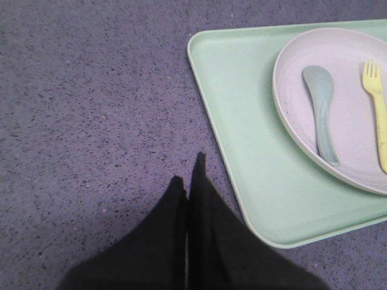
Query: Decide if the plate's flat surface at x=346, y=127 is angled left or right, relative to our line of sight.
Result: right
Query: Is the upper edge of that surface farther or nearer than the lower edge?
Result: farther
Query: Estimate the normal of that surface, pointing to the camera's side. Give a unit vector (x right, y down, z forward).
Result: [0.18, -0.44, -0.88]
